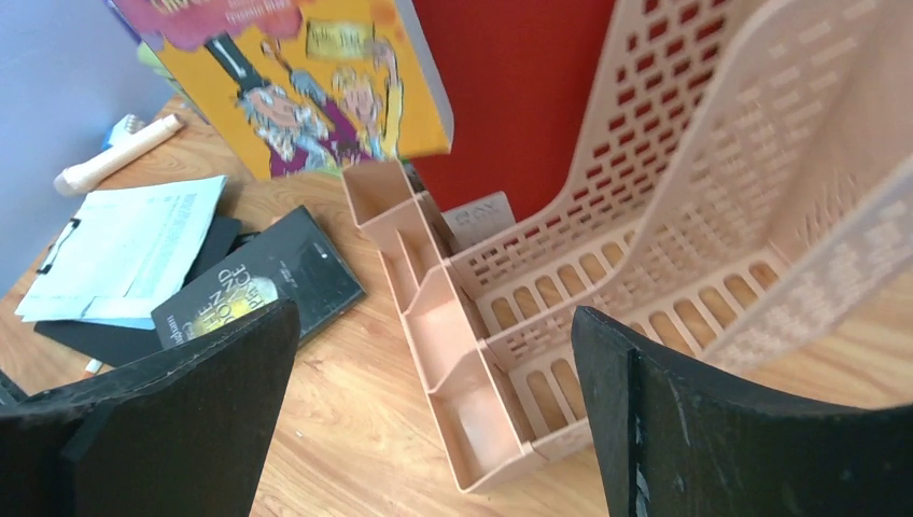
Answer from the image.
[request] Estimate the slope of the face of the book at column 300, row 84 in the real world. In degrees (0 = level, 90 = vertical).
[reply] 76 deg.
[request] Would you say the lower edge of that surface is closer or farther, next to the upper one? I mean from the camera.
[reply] Farther.
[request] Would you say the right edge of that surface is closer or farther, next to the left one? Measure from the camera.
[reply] Closer.
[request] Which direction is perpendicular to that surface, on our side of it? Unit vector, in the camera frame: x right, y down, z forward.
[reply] [-0.09, 0.78, -0.62]
